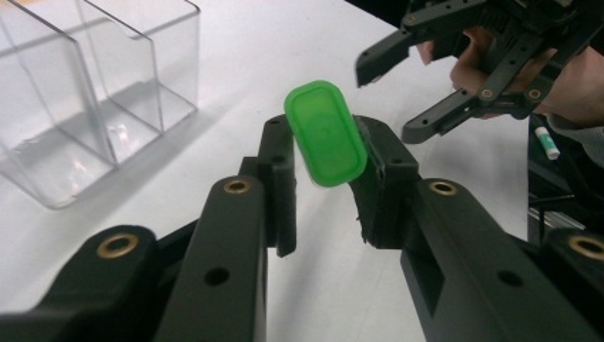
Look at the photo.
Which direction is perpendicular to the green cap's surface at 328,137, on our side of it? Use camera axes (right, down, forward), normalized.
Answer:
x=-0.03, y=0.05, z=-1.00
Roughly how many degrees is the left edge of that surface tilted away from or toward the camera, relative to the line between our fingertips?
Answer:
2° away from the camera
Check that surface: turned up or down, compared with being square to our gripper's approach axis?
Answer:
Up
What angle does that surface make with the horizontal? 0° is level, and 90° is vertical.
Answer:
44°
